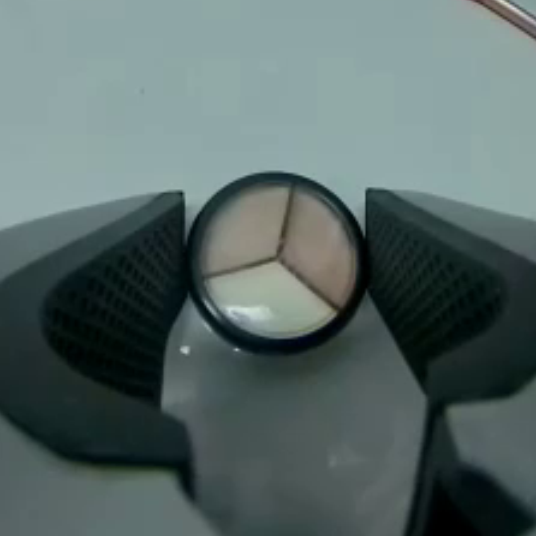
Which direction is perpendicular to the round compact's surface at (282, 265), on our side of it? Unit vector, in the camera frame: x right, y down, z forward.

x=0.07, y=0.05, z=-1.00

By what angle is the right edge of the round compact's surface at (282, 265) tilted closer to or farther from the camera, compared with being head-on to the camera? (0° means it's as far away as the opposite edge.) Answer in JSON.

{"direction": "farther", "degrees": 6}

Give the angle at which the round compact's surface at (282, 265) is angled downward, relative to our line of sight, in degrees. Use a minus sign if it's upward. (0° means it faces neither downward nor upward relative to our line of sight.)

2

